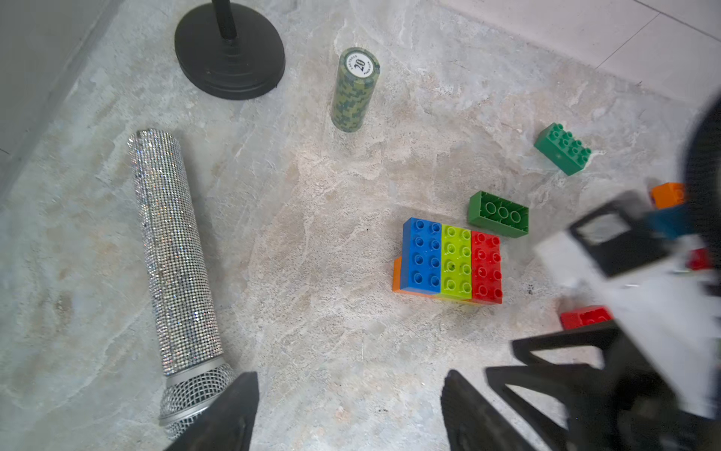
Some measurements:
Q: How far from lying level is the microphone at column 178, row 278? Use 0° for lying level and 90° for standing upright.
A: 4°.
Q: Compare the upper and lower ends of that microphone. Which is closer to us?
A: Lower.
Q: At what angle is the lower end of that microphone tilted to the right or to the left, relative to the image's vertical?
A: 10° right.
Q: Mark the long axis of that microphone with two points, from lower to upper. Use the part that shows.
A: column 204, row 431 and column 152, row 128
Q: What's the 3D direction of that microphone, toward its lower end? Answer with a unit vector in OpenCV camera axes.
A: (0.36, 0.89, -0.28)
